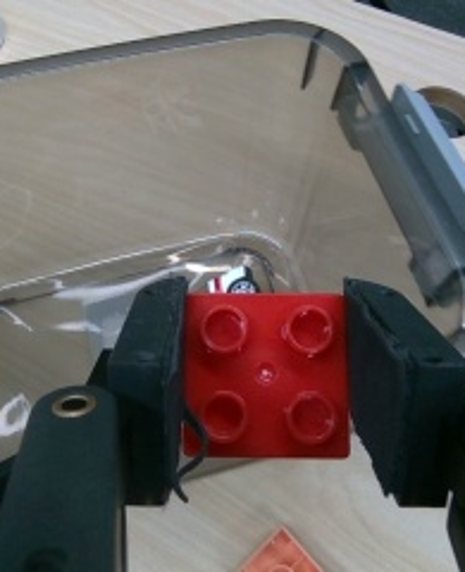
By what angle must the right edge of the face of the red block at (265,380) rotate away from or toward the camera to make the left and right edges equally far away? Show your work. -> Normal (right, down, forward): [0.01, -0.10, -0.99]
Result: Turn it 4 deg toward the camera
